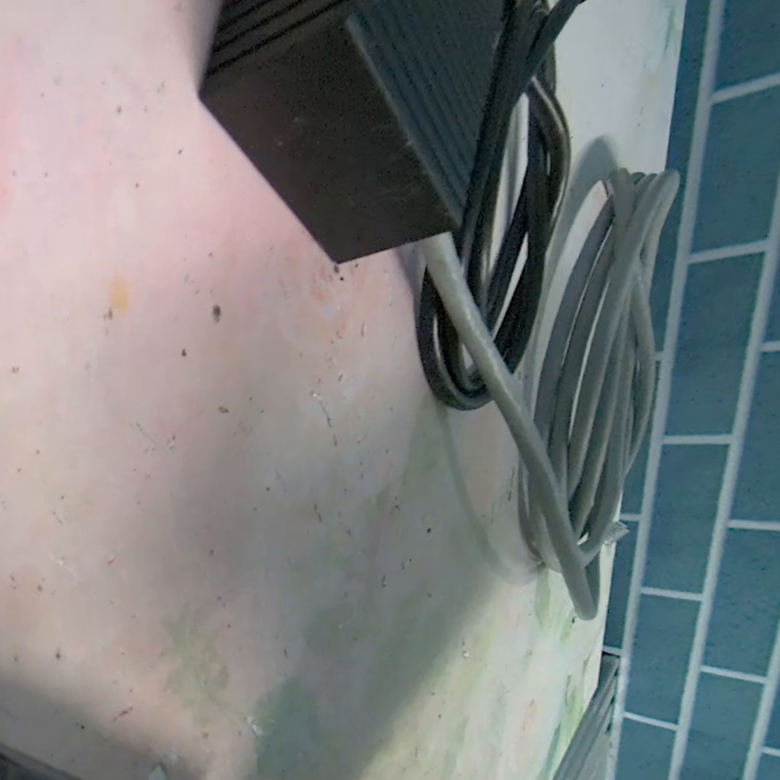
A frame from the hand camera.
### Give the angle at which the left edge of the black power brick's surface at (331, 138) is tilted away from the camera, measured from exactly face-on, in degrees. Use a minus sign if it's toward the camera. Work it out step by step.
Normal (right, down, forward): [-0.07, 0.92, -0.38]
Result: 3

